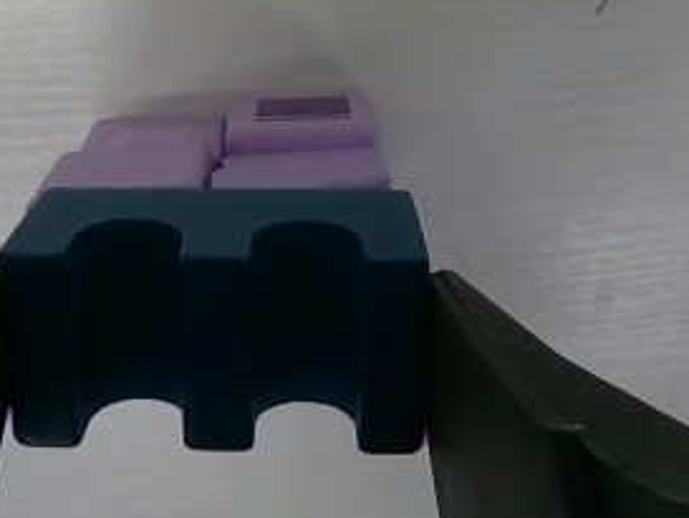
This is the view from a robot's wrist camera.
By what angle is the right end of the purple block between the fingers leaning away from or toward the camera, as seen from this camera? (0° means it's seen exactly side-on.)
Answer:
3 deg away.
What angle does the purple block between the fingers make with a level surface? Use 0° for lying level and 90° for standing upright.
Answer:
2 deg.
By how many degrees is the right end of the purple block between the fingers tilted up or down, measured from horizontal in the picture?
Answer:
2 deg up.
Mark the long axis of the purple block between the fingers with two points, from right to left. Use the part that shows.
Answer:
(389, 167) and (210, 174)
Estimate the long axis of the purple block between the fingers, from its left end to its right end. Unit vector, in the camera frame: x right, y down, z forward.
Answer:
[0.99, -0.05, 0.09]
